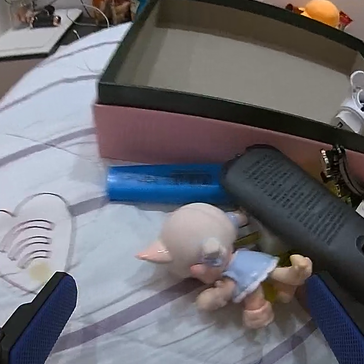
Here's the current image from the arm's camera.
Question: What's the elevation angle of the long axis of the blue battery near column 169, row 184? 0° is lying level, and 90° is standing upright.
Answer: 3 degrees

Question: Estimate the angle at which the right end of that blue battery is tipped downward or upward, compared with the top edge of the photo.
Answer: upward by 1 degree

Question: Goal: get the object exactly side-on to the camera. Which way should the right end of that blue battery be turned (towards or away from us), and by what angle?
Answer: turn it towards us by 4 degrees

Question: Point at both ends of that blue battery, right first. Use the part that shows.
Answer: column 232, row 183 and column 106, row 186

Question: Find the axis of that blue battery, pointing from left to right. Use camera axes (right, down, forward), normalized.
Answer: (0.99, -0.02, 0.11)

